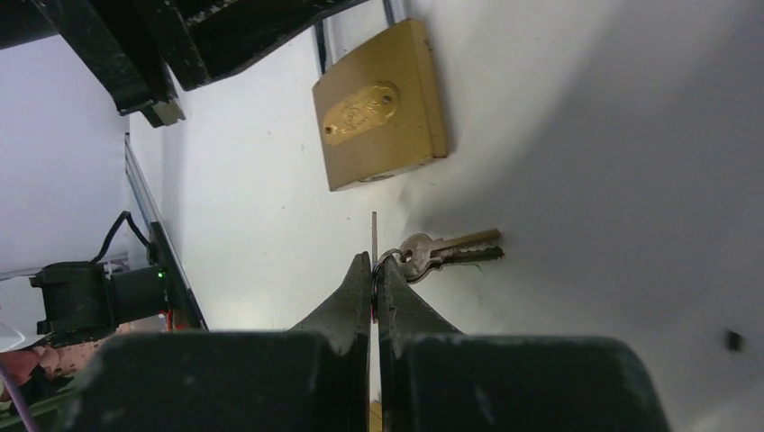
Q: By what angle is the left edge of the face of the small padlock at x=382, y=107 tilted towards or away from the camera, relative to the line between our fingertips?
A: 44° away
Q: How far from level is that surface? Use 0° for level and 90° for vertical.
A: 5°
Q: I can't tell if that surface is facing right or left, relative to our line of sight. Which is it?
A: left
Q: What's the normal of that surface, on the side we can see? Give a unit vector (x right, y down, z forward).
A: x=-0.69, y=0.12, z=-0.71
